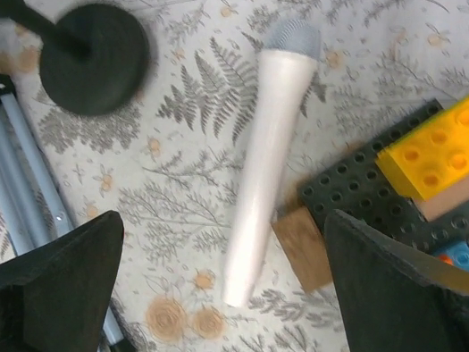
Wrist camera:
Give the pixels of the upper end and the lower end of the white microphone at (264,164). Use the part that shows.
(296,19) and (233,306)

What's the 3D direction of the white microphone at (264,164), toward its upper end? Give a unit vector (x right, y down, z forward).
(0.21, -0.97, -0.12)

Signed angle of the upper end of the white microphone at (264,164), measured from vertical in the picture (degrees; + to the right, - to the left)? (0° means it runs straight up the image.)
13

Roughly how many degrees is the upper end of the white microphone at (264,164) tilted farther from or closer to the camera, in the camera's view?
closer by 5 degrees

